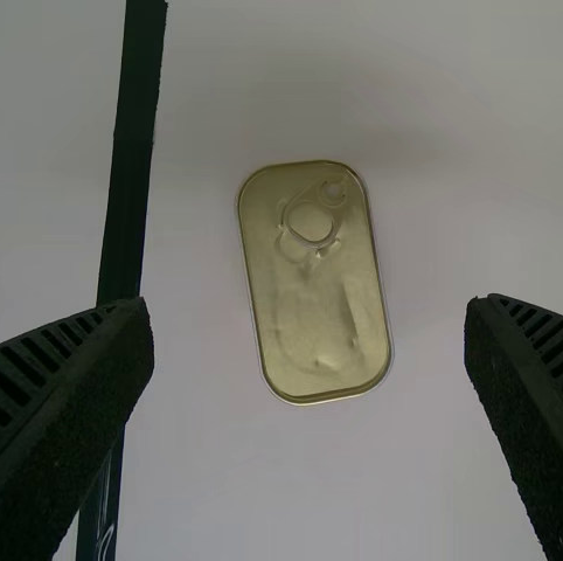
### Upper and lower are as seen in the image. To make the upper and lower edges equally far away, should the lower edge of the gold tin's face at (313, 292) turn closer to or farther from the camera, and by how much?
turn it 2° closer to the camera

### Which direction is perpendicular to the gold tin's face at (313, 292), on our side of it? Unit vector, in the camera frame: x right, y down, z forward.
(-0.05, 0.01, -1.00)

